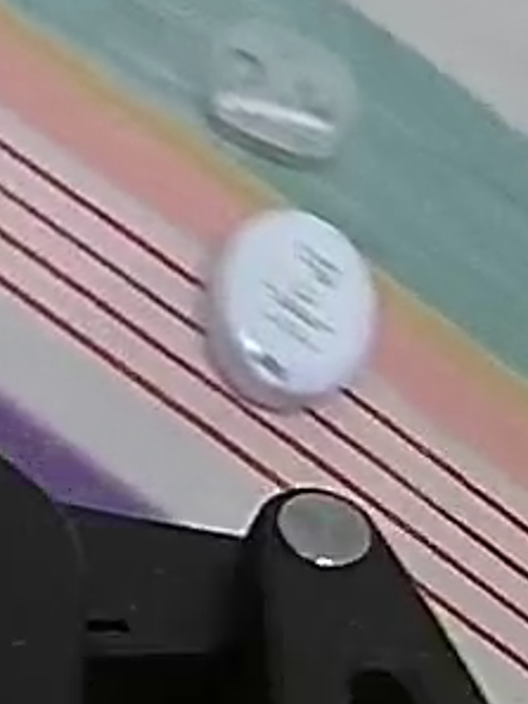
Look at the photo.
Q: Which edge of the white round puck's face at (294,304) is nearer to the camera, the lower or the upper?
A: The lower edge
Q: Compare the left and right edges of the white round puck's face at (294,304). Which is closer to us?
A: The left edge
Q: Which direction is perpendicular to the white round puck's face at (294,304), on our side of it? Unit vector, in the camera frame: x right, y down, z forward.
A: x=0.50, y=-0.34, z=-0.79
